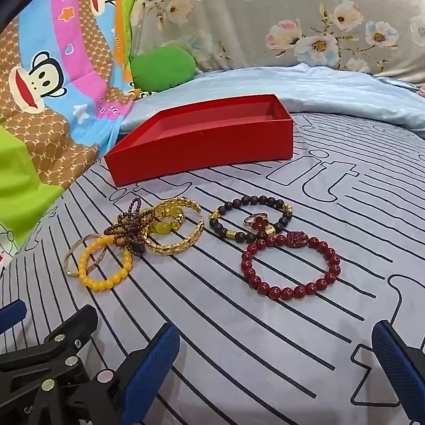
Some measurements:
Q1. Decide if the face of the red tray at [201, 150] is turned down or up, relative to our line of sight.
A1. Down.

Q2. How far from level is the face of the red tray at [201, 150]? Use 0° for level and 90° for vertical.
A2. 88 degrees.

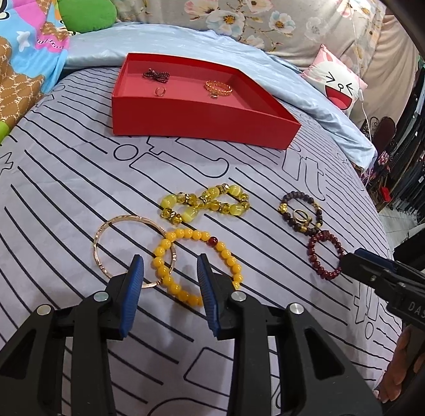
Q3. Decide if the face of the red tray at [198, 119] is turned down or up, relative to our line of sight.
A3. Down.

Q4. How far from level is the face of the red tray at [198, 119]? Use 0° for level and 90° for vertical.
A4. 89 degrees.

